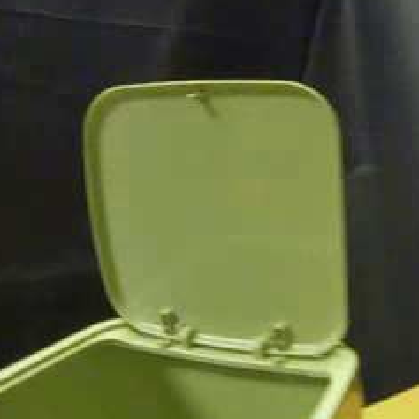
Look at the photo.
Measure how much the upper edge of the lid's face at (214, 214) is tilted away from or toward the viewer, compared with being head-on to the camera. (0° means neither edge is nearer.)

16° toward the viewer

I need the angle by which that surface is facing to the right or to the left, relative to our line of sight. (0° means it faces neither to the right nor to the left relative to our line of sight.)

29° to the left

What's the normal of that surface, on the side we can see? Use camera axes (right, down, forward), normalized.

(-0.48, 0.24, -0.84)

